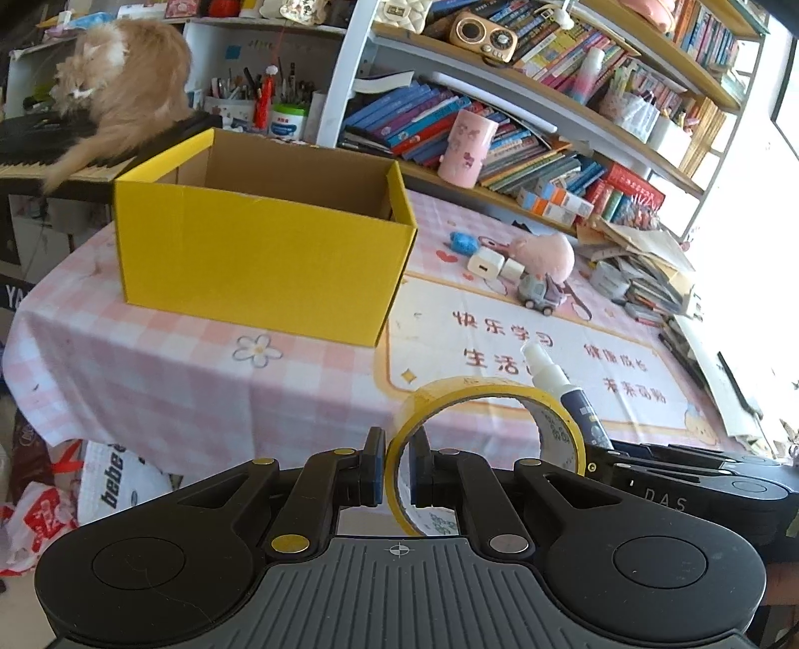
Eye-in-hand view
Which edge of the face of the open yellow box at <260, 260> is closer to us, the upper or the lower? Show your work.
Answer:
Normal (right, down, forward): (0.07, 0.64, -0.77)
Result: upper
